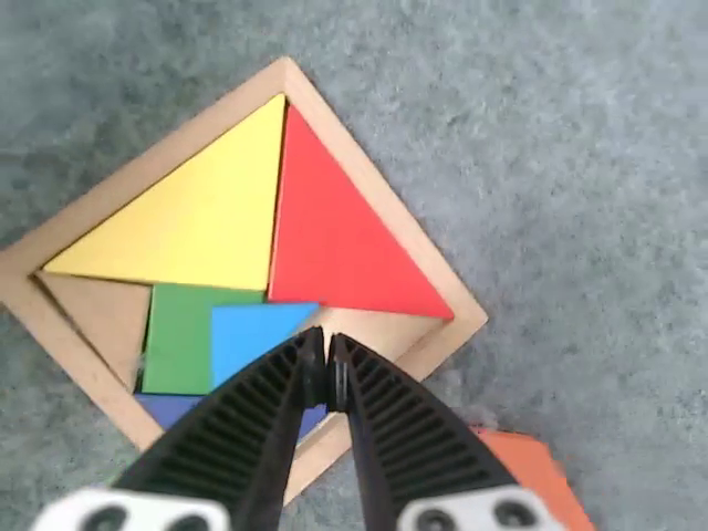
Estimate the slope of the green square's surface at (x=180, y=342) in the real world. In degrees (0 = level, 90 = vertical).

1 degree.

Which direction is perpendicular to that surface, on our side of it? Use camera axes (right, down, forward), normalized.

(0.21, -0.01, -0.98)

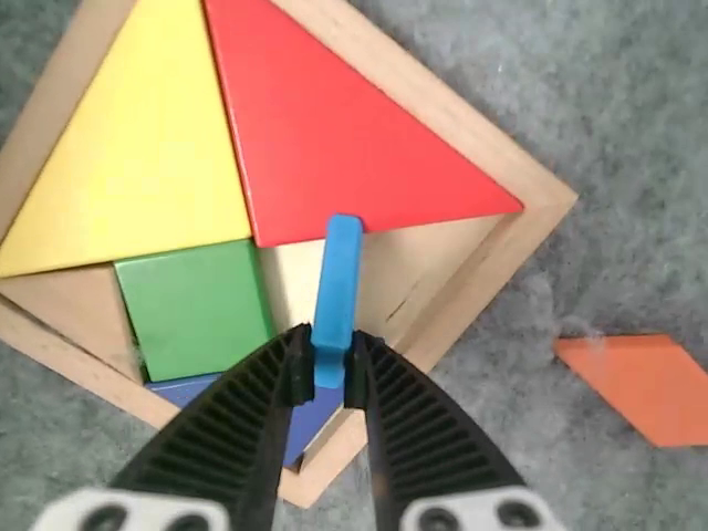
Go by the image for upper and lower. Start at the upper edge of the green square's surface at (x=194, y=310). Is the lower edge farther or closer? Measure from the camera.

Farther.

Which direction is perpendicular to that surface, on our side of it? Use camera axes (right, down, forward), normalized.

(0.01, 0.29, -0.96)

